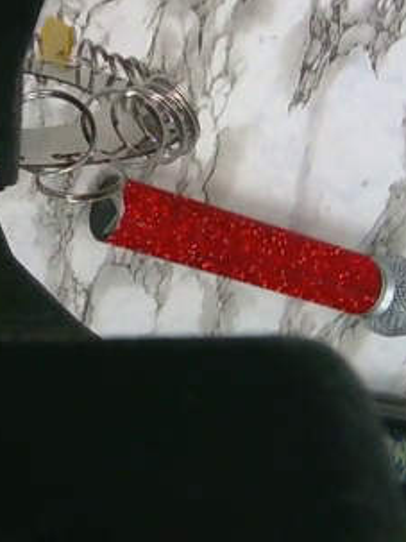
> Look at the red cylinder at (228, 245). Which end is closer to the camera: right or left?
The left end
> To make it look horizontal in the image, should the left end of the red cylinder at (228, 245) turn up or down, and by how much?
Turn it down by 17°
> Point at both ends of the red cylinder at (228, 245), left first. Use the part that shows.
(93, 203) and (381, 292)
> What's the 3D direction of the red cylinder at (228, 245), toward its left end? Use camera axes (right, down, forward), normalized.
(-0.79, -0.22, -0.57)
